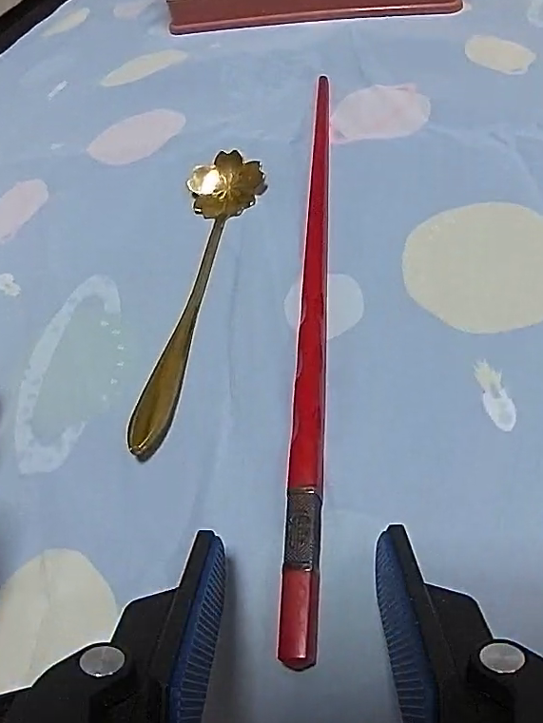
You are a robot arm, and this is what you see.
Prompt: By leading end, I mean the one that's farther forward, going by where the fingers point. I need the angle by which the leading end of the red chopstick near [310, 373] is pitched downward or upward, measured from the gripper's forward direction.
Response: 43 degrees upward

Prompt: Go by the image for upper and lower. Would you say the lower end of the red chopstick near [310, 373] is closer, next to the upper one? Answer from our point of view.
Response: yep

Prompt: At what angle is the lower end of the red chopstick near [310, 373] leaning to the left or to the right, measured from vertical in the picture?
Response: 3 degrees to the left

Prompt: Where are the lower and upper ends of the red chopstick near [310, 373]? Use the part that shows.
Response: [296, 671] and [323, 76]

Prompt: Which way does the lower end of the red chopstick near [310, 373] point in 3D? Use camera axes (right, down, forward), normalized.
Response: (-0.07, 0.80, -0.59)

